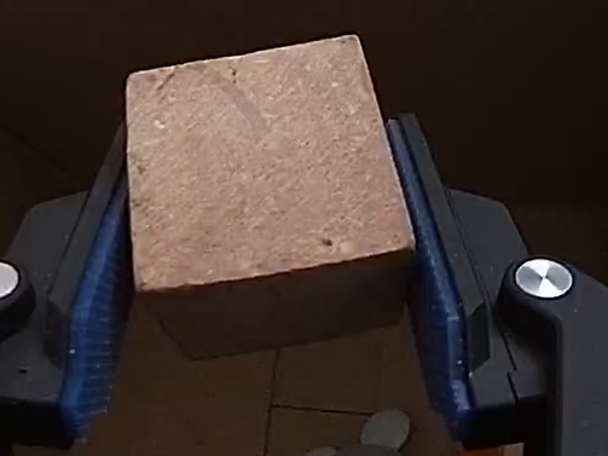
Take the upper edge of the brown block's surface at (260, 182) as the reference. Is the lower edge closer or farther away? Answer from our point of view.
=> Closer.
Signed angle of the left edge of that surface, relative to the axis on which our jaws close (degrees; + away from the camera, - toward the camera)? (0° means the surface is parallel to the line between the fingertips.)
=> 5
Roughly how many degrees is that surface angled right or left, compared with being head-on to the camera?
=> 6 degrees left.
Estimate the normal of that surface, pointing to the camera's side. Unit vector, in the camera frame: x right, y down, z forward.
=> x=-0.05, y=-0.41, z=-0.91
